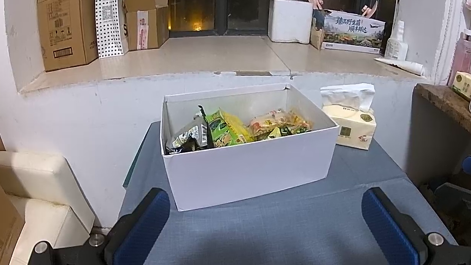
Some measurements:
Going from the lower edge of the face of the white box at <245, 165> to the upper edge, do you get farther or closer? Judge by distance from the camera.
Closer

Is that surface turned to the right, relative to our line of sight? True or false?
True

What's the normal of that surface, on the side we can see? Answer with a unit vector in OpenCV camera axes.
[0.26, 0.54, -0.80]

